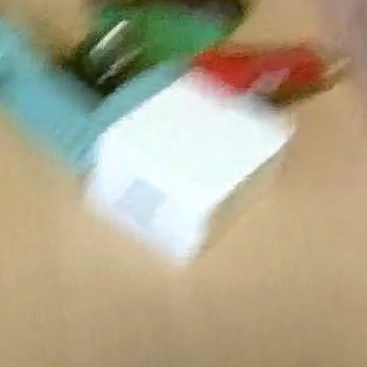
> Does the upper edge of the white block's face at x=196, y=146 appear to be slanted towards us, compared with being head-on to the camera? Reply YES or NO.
NO
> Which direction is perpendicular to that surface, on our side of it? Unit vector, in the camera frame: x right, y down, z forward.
(0.17, -0.68, -0.72)
